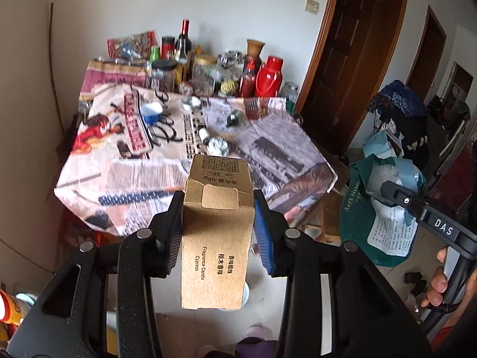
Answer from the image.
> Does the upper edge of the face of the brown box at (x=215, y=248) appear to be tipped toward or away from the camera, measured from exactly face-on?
Toward.
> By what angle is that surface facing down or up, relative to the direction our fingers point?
Up by 20°.
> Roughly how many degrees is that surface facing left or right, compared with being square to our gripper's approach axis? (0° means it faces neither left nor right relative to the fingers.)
Right by 5°.
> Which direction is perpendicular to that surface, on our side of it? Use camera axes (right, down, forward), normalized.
[0.20, 0.09, -0.98]
